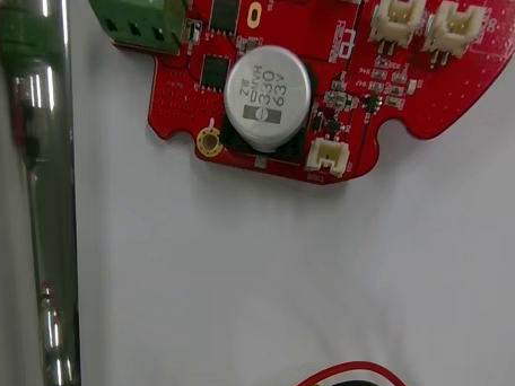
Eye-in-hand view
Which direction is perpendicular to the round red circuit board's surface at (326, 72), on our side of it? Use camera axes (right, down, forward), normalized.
[-0.09, -0.03, -1.00]
